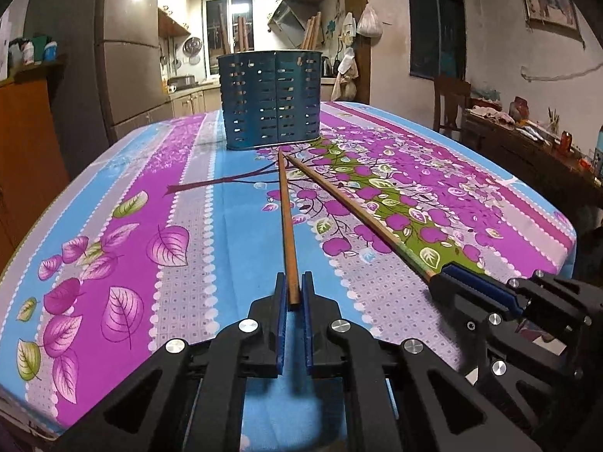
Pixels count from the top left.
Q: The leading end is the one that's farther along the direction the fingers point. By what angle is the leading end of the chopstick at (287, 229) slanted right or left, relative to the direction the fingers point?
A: 4° left
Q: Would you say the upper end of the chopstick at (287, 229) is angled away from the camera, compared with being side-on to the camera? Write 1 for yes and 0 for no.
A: 1
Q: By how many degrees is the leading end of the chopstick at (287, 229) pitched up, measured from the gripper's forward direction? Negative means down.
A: 20
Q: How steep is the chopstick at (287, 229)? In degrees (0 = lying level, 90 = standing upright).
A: 0°
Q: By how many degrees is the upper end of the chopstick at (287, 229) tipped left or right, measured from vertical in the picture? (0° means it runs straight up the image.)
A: 5° left
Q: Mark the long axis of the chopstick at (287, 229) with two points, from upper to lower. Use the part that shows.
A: (280, 149) and (295, 309)
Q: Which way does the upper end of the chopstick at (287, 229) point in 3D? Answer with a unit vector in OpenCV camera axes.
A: x=-0.10, y=-0.61, z=0.79
